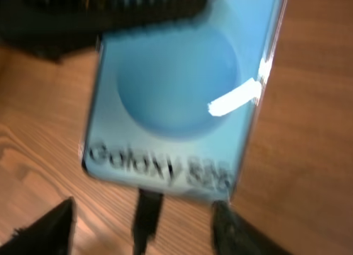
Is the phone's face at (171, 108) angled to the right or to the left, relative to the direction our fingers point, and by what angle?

To the left by 6 deg

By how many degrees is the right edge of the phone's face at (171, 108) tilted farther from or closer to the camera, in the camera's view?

Farther from the camera by 1 deg

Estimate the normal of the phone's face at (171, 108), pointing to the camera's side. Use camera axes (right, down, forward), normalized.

(0.04, 0.01, -1.00)

